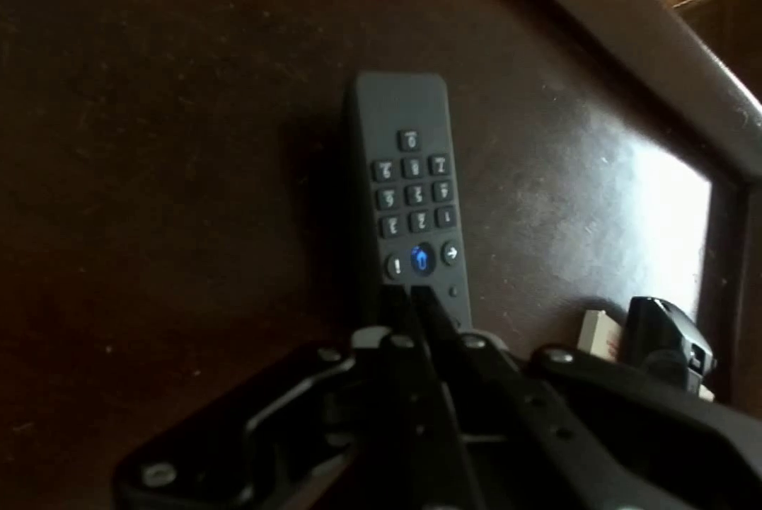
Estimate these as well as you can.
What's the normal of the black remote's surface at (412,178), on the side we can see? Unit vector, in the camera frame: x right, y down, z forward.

[0.51, -0.06, -0.86]

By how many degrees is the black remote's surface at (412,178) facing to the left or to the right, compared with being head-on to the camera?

to the right by 35°

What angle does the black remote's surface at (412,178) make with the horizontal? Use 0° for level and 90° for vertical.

6°

